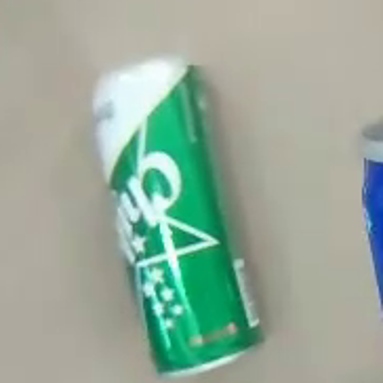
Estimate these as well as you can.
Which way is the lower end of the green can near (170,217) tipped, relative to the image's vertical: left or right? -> Right.
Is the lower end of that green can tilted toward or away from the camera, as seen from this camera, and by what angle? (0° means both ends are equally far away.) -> Toward the camera by 2°.
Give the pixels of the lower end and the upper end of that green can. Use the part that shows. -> (213,367) and (136,64)
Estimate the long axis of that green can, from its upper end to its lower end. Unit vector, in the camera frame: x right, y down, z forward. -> [0.26, 0.96, -0.05]
